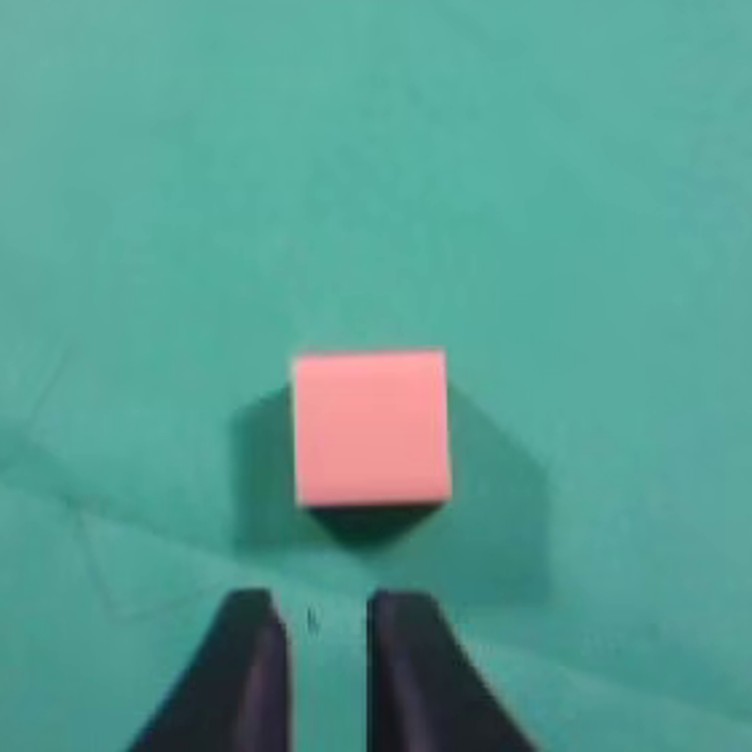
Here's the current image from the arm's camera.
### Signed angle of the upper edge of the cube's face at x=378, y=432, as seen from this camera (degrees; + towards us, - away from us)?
-3

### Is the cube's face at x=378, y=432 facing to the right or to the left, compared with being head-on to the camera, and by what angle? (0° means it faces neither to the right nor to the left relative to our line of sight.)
0 degrees

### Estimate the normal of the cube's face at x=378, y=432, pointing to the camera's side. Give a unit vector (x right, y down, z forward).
[0.00, -0.10, -1.00]

